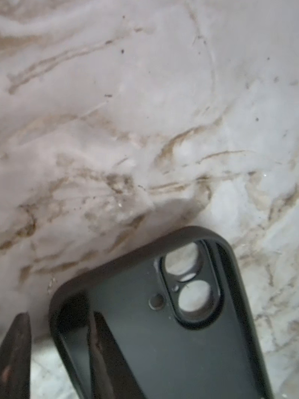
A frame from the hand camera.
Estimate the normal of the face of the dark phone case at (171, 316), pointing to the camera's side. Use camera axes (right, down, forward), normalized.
[0.46, 0.18, -0.87]
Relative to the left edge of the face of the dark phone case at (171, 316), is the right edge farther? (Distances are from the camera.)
Yes
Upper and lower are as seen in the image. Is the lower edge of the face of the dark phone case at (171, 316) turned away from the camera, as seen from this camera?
Yes
